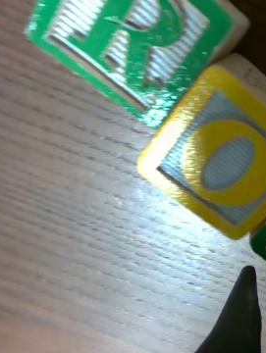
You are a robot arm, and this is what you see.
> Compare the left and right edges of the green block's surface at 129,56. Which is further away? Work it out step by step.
Normal (right, down, forward): [-0.37, 0.46, -0.80]
Result: the left edge
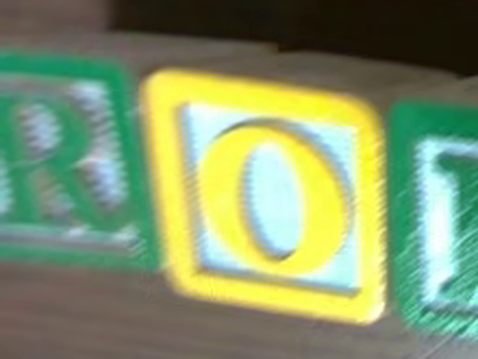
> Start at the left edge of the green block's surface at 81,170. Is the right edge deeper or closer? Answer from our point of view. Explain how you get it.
Normal (right, down, forward): [-0.59, 0.24, -0.77]
Result: closer
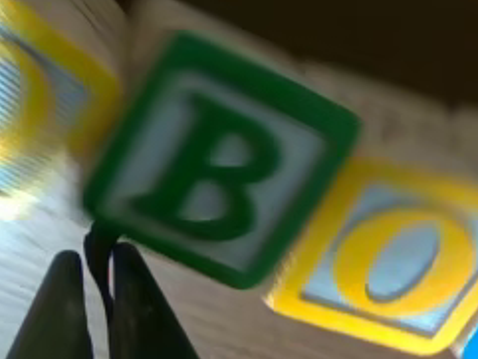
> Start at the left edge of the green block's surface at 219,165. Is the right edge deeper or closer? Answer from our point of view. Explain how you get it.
Normal (right, down, forward): [0.23, 0.43, -0.88]
Result: deeper
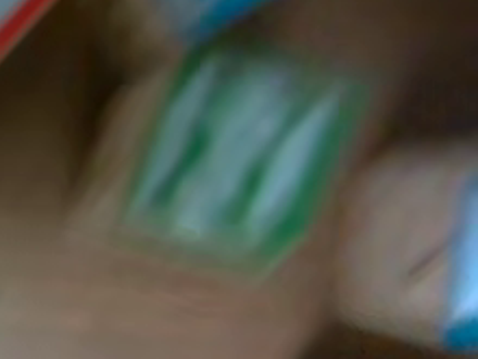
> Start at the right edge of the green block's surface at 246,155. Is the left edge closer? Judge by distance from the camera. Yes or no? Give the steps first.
Normal (right, down, forward): [0.40, 0.03, -0.92]
Result: yes
